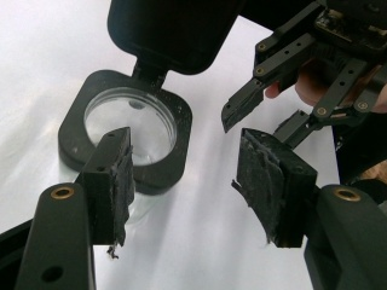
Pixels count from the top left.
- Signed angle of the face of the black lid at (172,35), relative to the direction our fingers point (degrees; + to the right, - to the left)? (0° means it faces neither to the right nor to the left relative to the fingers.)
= -11
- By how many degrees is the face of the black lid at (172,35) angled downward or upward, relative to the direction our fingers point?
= 22 degrees down
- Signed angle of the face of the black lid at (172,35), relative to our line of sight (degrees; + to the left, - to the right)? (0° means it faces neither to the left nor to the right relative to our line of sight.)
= 8
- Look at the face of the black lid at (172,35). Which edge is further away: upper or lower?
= lower
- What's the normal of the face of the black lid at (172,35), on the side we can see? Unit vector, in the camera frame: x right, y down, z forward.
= (-0.08, 0.62, -0.78)
